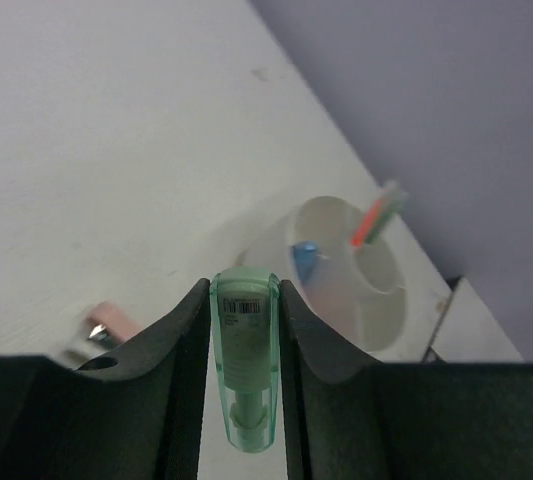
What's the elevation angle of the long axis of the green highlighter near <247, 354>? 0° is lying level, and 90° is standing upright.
40 degrees
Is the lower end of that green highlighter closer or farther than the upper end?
farther
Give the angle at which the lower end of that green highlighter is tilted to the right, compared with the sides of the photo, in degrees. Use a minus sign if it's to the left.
1
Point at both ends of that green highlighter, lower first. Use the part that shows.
<250, 452> and <245, 267>
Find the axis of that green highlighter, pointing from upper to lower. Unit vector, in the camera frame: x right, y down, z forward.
(0.00, 0.93, 0.38)
